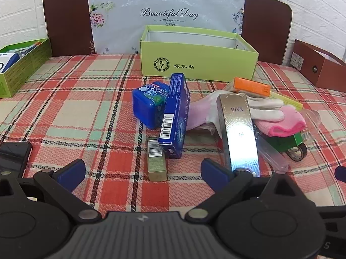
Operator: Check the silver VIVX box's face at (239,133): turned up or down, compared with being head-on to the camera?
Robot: Up
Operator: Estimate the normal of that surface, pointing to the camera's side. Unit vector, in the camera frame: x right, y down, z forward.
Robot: (0.05, -0.29, -0.96)
